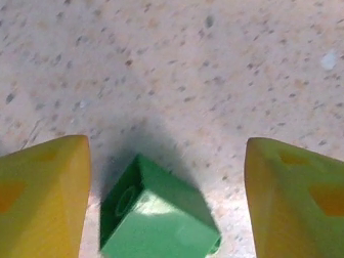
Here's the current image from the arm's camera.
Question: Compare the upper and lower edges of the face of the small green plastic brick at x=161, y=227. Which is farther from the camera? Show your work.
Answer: Normal (right, down, forward): x=0.16, y=0.35, z=-0.92
Result: The lower edge

